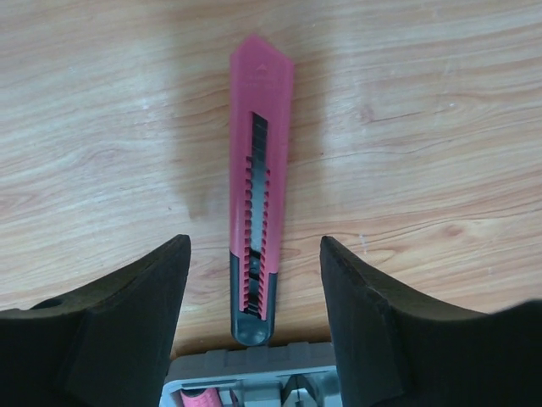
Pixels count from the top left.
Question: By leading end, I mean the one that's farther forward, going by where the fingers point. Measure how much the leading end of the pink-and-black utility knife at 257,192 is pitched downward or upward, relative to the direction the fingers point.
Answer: 70° upward

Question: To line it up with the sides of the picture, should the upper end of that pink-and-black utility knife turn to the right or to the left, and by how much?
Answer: turn it 2° to the left

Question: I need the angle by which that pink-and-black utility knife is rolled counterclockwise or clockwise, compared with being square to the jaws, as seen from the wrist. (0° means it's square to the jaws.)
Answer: 3° clockwise

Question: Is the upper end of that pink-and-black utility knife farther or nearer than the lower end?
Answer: nearer

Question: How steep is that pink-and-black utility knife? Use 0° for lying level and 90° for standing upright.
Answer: 3°

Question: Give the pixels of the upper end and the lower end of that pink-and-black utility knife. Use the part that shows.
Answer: 263,36 and 252,345

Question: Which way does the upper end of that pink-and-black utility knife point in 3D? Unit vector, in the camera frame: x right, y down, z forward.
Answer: [0.05, -0.86, -0.51]

